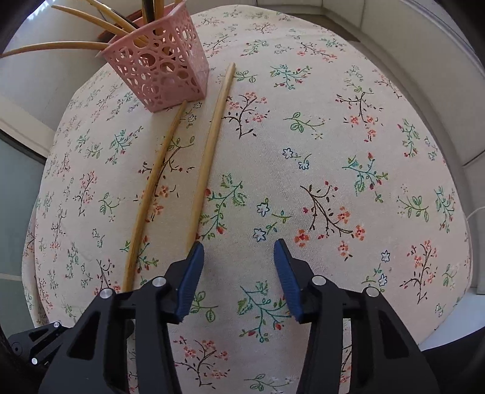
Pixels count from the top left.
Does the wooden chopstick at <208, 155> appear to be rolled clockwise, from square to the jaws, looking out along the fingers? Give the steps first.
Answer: Ends: upper <233, 62>; lower <190, 250>
Axis, lower to upper (right, down, forward): [0.13, -0.96, 0.26]
Fingers: [-0.02, -0.24, 0.97]
Result: yes
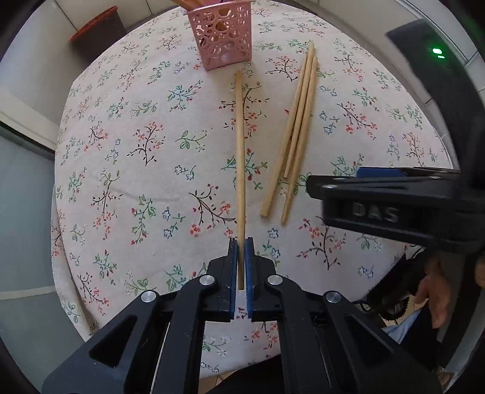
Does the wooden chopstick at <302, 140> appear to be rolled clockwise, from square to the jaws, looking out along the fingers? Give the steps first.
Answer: Ends: upper <315, 56>; lower <281, 224>
Axis, lower to upper (right, down, forward): [0.29, -0.95, 0.13]
Fingers: [-0.01, -0.26, 0.97]
Result: yes
